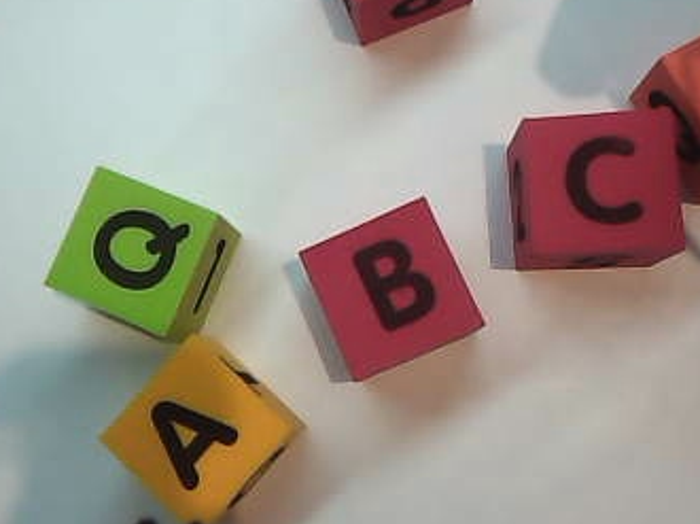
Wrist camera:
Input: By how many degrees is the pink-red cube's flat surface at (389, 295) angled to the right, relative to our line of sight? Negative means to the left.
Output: -1
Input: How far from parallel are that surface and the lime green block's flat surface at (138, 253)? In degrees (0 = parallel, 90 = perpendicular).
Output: 0°
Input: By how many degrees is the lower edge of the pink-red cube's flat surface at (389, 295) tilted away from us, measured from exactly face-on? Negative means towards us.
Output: -4
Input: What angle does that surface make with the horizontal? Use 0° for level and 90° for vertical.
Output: 0°
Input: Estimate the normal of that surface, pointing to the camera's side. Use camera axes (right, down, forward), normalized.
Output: [-0.06, -0.10, -0.99]
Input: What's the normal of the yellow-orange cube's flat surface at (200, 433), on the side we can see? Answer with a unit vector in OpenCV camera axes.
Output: [-0.05, -0.10, -0.99]
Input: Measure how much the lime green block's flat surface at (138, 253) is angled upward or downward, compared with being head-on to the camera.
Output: 7° up
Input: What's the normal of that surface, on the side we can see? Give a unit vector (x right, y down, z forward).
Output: [-0.05, -0.11, -0.99]
